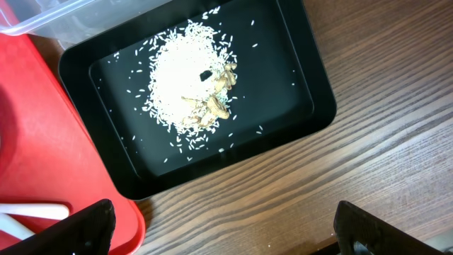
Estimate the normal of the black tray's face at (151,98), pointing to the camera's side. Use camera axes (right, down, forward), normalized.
[0.00, 0.16, -0.99]
